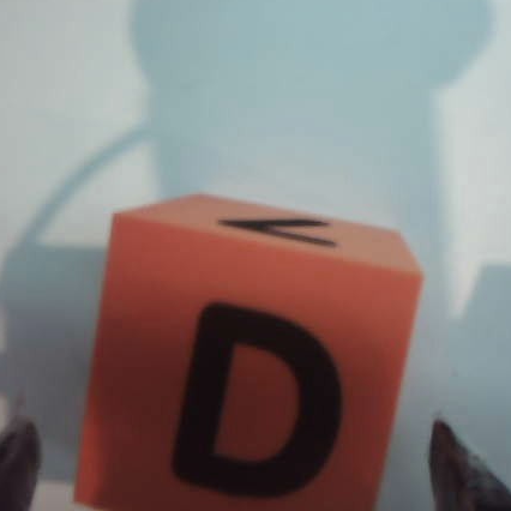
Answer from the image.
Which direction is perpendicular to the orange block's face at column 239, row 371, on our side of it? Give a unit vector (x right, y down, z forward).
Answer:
[-0.13, 0.17, -0.98]
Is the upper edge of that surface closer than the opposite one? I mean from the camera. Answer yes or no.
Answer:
Yes.
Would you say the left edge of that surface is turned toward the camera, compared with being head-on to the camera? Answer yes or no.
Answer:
No.
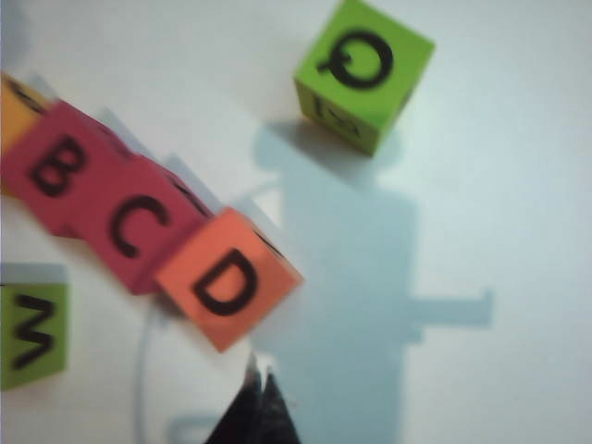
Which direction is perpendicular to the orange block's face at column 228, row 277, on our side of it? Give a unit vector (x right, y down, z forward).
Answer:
[-0.11, -0.07, -0.99]
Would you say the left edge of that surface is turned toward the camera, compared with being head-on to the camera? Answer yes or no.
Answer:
No.
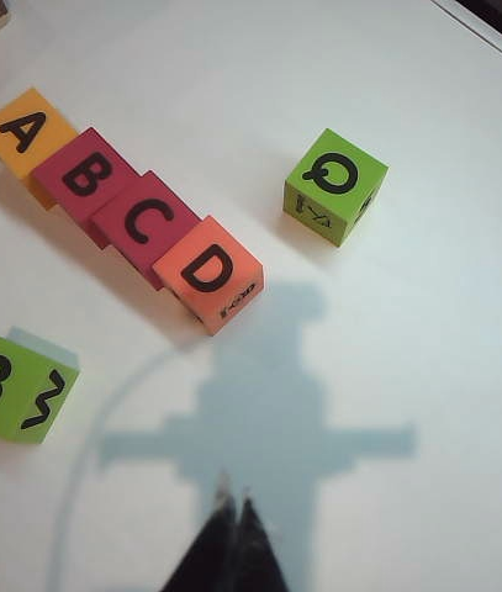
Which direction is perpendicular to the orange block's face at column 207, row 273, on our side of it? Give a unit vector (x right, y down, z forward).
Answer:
[-0.04, -0.25, -0.97]
